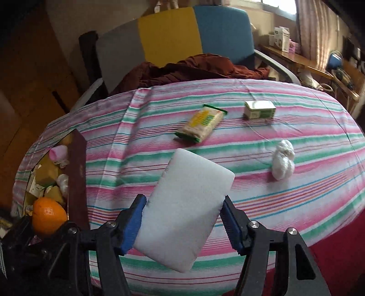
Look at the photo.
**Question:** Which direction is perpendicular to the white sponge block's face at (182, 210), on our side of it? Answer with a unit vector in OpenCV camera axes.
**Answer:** (0.01, -0.43, -0.90)

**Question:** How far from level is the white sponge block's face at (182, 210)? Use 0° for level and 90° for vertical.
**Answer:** 17 degrees.

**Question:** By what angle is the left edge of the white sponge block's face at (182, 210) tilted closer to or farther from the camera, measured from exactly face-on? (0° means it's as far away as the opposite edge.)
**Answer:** 0 degrees.

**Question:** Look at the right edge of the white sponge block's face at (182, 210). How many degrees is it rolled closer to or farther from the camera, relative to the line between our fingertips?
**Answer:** 0 degrees.

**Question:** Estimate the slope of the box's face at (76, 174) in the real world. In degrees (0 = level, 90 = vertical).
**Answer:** 90 degrees.

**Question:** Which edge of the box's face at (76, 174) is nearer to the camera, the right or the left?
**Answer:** Left.

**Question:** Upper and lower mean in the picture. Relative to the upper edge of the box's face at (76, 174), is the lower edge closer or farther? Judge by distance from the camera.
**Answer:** Closer.

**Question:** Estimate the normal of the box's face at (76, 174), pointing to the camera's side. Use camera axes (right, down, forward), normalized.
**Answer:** (0.88, -0.43, 0.19)

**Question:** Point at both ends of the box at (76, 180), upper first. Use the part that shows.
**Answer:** (80, 130) and (82, 230)

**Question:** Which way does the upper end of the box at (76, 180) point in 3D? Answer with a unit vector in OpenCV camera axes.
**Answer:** (-0.45, -0.66, 0.60)

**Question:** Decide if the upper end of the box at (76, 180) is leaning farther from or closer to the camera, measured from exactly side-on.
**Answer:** Farther.

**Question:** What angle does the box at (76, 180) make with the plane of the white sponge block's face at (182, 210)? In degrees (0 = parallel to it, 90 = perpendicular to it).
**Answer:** 15 degrees.

